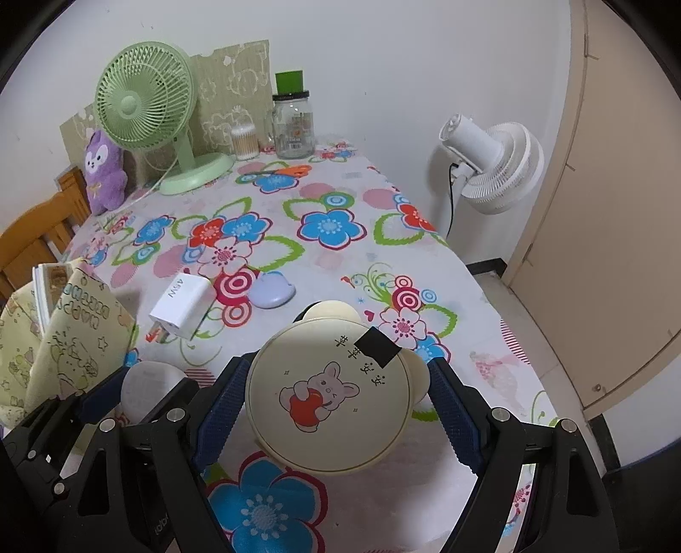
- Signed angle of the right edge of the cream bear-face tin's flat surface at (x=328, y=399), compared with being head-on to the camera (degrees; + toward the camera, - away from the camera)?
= 4
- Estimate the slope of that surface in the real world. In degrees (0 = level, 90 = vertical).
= 10°
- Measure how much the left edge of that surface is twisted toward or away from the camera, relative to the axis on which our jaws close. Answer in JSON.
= {"direction": "away", "degrees": 3}
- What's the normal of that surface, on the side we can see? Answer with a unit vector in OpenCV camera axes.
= [-0.03, -0.56, -0.83]
